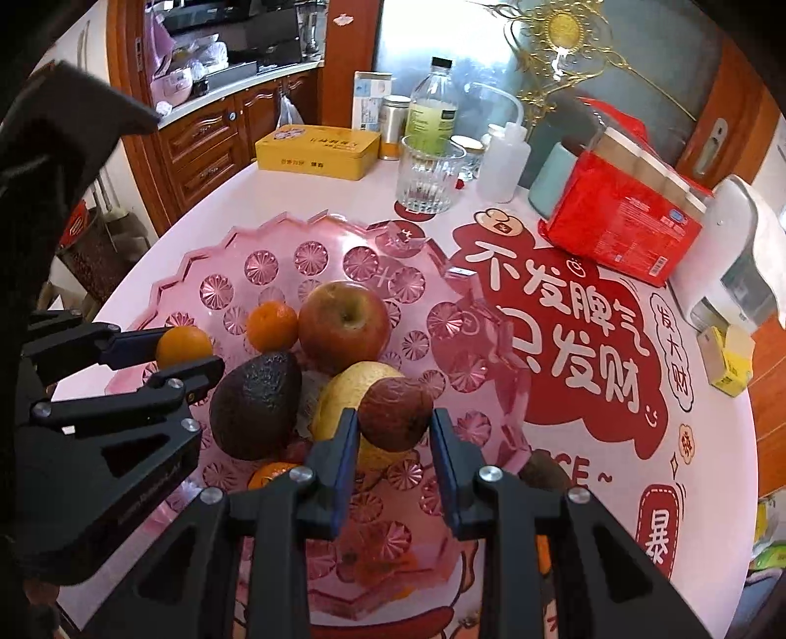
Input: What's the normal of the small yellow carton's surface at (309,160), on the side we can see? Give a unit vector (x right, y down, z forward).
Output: x=-0.23, y=0.68, z=-0.69
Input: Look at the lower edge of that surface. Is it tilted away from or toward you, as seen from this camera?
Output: Away
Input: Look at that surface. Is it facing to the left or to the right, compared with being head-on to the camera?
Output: Left
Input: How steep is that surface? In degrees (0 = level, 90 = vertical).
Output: 82°
